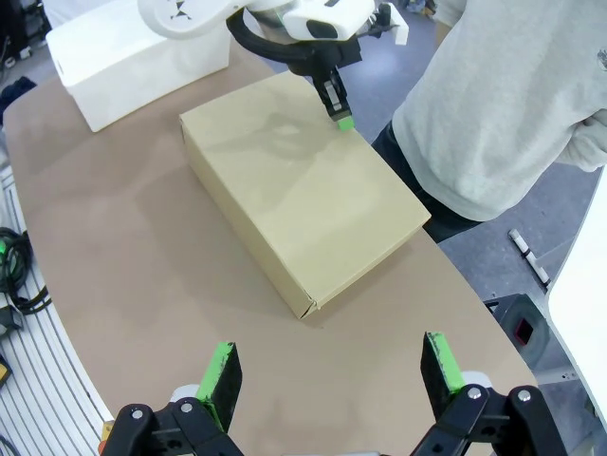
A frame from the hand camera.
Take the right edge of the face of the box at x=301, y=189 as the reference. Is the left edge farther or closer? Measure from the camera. closer
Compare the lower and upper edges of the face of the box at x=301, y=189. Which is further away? the upper edge
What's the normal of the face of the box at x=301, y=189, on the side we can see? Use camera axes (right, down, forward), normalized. x=0.15, y=-0.40, z=-0.90
